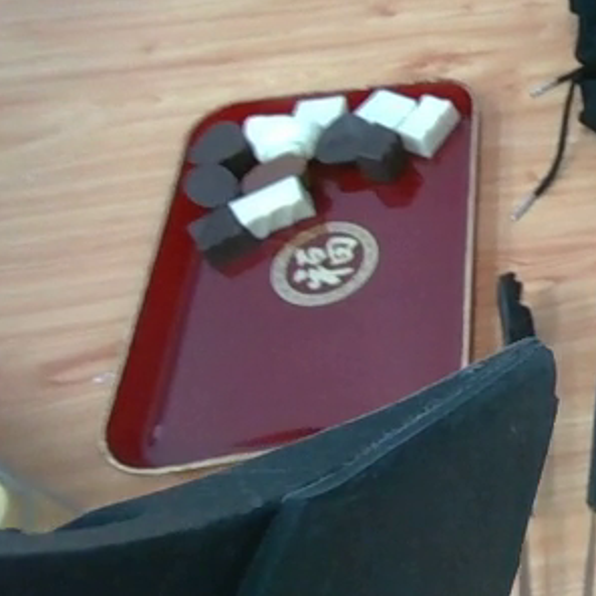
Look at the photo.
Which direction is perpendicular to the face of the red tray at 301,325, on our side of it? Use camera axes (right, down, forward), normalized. x=-0.41, y=-0.51, z=-0.76
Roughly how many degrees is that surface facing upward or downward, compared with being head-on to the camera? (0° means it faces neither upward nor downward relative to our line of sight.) up by 32°
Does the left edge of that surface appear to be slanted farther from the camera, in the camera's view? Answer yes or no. yes
